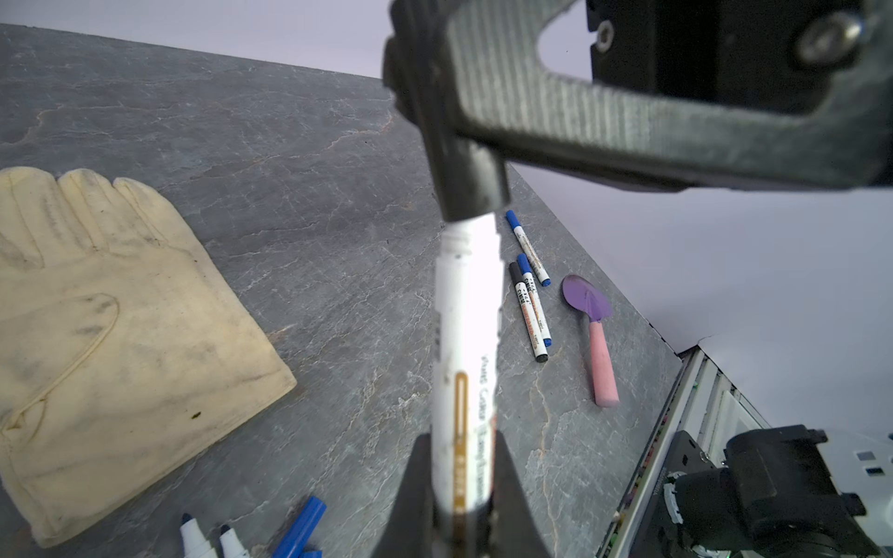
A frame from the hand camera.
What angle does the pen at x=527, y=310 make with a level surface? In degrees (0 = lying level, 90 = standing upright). 1 degree
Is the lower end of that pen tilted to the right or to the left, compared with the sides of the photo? right
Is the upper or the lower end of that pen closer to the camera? the lower end
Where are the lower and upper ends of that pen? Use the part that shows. x=543, y=362 and x=512, y=261
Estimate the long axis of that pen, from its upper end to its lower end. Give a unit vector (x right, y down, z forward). [0.12, 0.79, -0.60]
